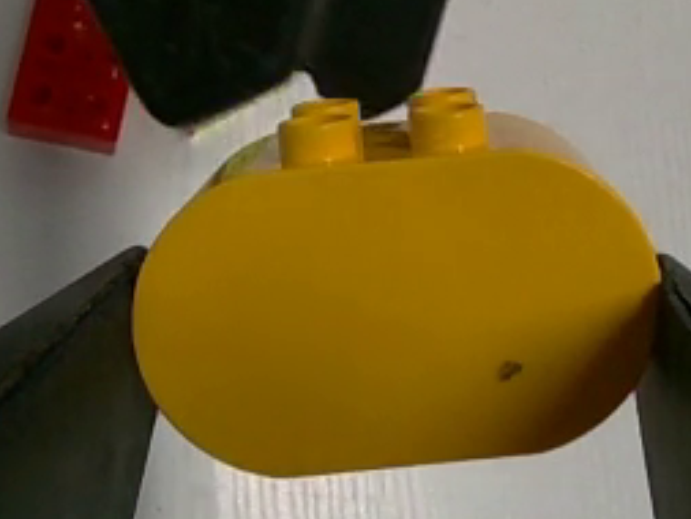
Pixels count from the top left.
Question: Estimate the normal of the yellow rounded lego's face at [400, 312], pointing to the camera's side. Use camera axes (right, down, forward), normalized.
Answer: [-0.05, 0.28, -0.96]

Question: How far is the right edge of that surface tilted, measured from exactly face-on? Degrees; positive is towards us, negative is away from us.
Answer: 0

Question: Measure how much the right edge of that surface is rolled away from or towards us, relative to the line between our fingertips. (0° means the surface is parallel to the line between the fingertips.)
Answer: Away by 3°.

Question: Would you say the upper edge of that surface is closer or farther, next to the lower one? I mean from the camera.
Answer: Closer.

